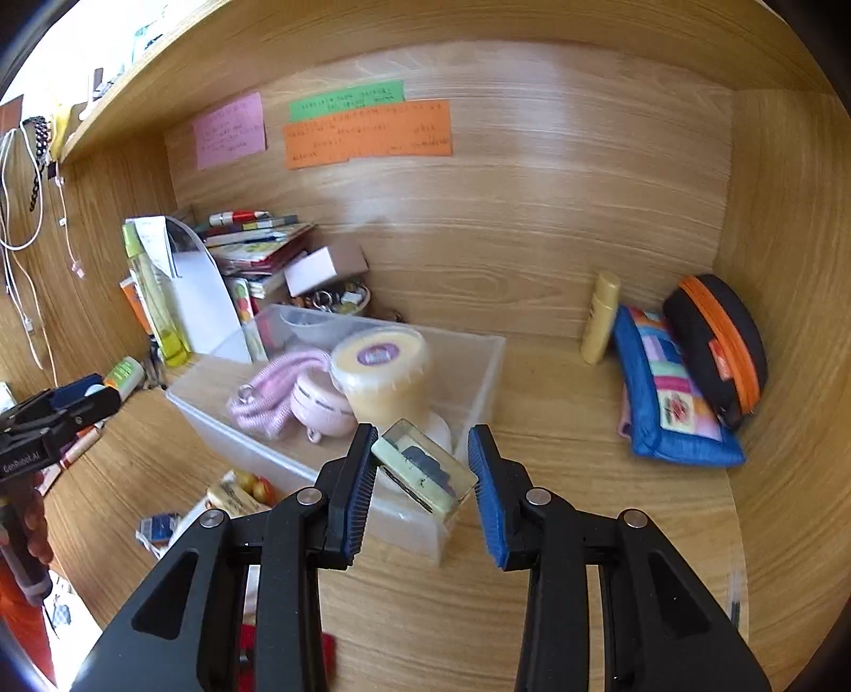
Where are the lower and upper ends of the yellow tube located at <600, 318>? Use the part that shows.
<587, 364> and <610, 272>
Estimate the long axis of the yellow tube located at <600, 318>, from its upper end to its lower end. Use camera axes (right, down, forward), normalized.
x=0.07, y=0.80, z=0.59
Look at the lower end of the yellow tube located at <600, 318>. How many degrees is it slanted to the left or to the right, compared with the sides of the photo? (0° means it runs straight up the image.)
left by 14°
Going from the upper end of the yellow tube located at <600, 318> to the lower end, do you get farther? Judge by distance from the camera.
yes
